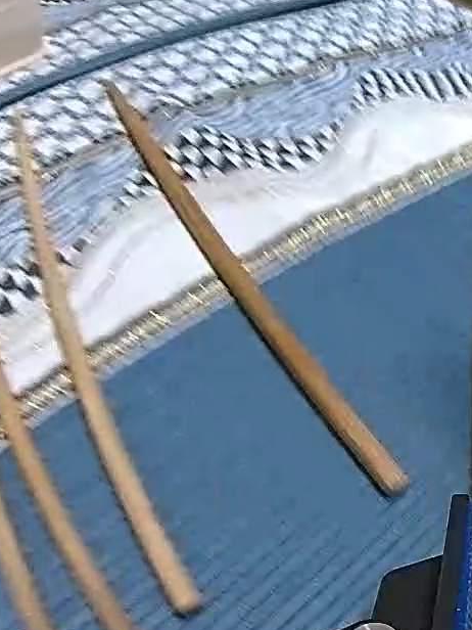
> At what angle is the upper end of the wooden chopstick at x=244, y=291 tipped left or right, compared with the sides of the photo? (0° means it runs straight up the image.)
36° left
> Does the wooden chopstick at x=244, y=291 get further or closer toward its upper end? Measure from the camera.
further
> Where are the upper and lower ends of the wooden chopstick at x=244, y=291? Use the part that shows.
x=106, y=81 and x=400, y=492
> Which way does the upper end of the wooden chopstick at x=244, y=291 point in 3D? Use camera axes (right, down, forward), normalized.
[-0.47, -0.65, 0.59]
